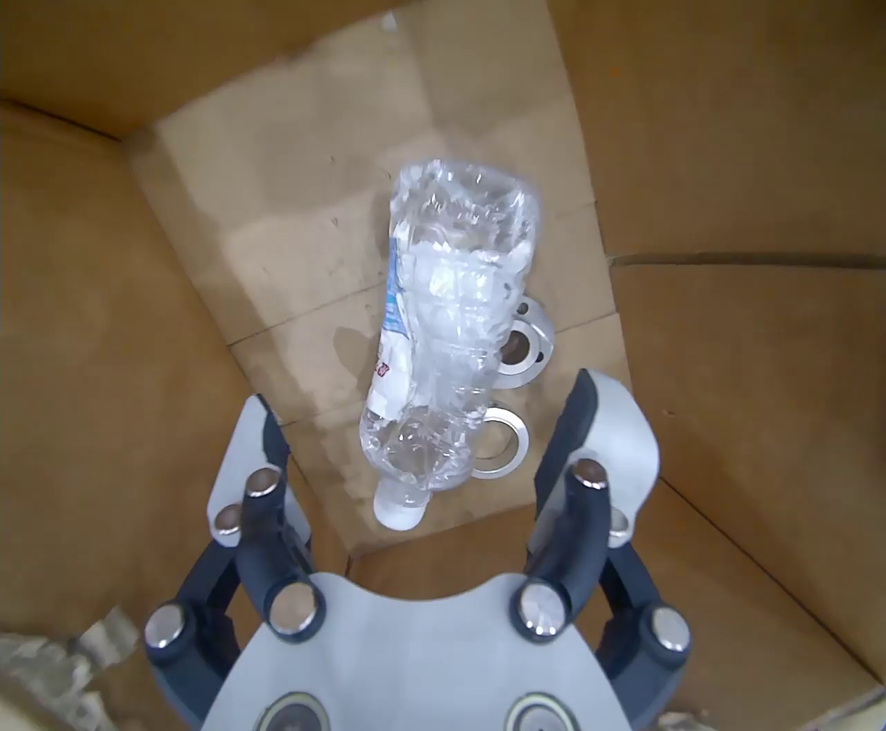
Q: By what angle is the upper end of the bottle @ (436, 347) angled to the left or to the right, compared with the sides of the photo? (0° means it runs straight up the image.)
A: 10 degrees right
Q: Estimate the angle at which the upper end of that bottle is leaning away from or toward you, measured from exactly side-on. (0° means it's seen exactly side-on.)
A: 25 degrees toward
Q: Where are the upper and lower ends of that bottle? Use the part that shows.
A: (467, 163) and (404, 530)
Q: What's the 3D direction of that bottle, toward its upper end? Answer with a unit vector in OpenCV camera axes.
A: [0.17, -0.92, -0.37]
